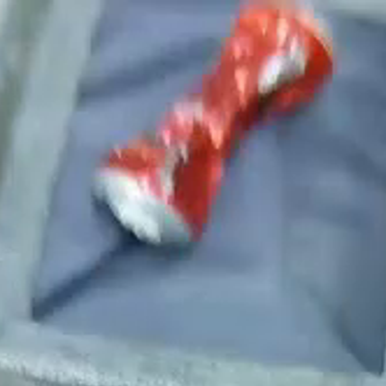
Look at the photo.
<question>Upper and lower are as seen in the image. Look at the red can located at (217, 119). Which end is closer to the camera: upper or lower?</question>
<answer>the lower end</answer>
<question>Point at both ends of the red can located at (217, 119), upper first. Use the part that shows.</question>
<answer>(317, 18) and (122, 224)</answer>
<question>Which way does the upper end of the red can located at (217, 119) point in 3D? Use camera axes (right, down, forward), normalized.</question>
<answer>x=0.58, y=-0.68, z=0.46</answer>
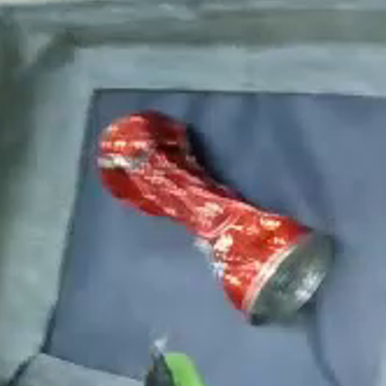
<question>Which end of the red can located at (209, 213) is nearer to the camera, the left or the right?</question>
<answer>the right end</answer>
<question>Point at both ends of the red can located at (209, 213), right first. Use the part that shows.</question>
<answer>(311, 300) and (104, 128)</answer>
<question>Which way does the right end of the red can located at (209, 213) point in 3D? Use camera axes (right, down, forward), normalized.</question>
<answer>x=0.68, y=0.54, z=-0.49</answer>
